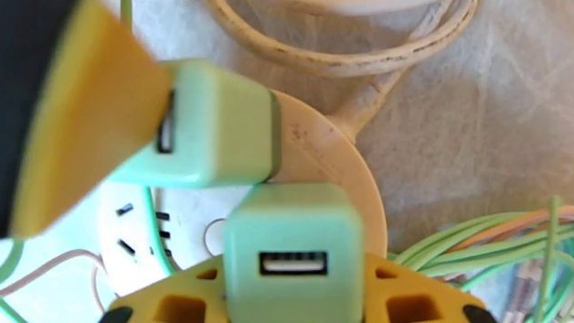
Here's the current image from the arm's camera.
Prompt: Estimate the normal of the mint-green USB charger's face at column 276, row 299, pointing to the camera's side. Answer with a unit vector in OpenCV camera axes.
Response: (-0.01, 0.00, -1.00)

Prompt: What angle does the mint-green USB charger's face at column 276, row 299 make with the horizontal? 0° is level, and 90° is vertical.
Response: 11°

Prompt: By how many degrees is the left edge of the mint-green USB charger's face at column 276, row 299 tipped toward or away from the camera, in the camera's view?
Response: 2° away

